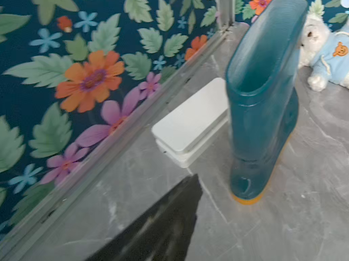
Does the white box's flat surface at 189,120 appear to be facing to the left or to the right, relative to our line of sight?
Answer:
Left.
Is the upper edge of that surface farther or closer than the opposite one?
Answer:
Farther.
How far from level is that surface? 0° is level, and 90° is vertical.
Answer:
4 degrees.
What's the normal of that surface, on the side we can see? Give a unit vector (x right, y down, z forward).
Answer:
[-0.17, -0.52, -0.84]
